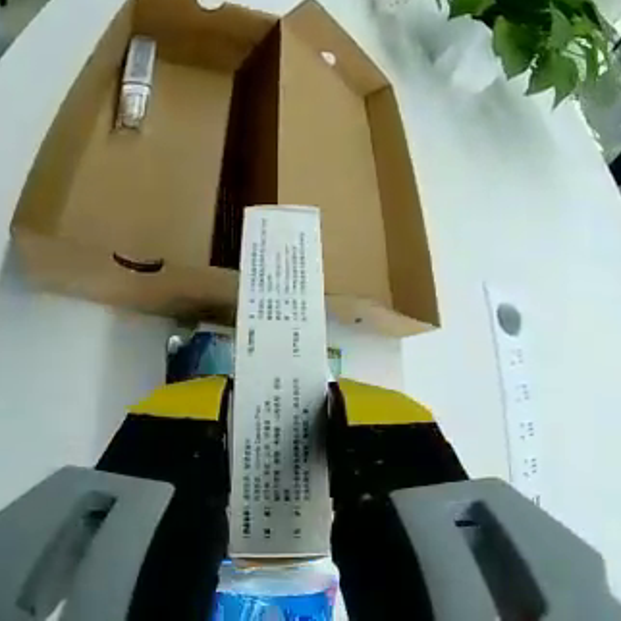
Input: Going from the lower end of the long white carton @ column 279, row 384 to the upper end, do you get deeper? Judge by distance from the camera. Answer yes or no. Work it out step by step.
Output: Ends: upper column 282, row 206; lower column 275, row 558
Axis, lower to upper (right, down, forward): [-0.02, -0.92, 0.38]
Result: Yes
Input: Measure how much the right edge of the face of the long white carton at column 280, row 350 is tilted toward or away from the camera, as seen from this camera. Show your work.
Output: Normal (right, down, forward): [0.17, -0.40, -0.90]
Result: 7 degrees away from the camera
